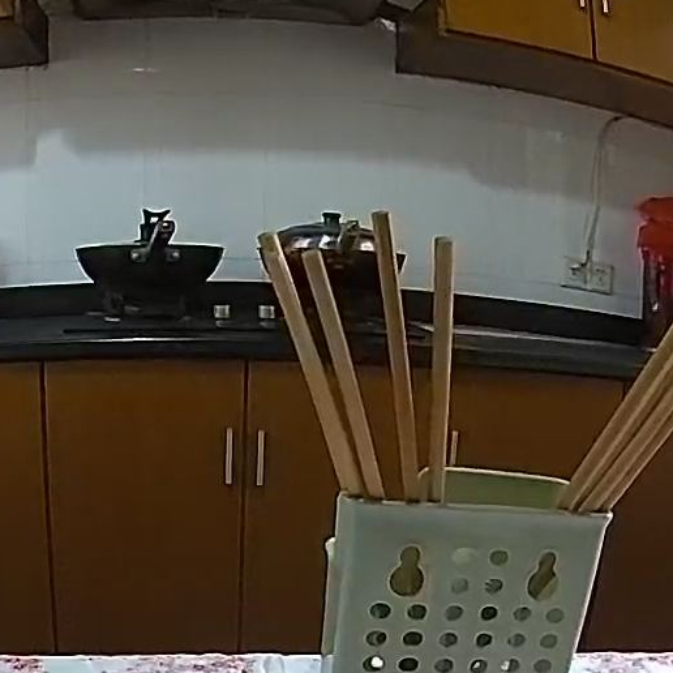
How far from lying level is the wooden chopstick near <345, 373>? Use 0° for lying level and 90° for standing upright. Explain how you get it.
Ends: upper <310, 248>; lower <377, 501>
Axis, lower to upper (right, down, forward): (-0.22, -0.87, -0.45)
Up: (0.05, -1.00, -0.05)
Result: 61°.
